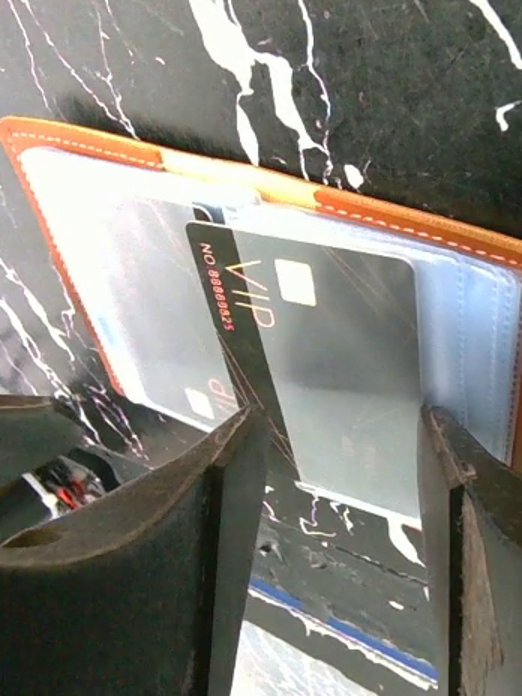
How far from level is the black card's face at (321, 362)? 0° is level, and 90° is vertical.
3 degrees
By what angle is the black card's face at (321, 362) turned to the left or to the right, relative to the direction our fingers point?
31 degrees to the left
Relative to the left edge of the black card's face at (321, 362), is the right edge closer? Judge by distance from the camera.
Yes
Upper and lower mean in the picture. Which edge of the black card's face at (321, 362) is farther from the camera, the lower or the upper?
The lower edge
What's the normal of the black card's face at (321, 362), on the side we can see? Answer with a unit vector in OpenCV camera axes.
[-0.60, 0.60, -0.53]
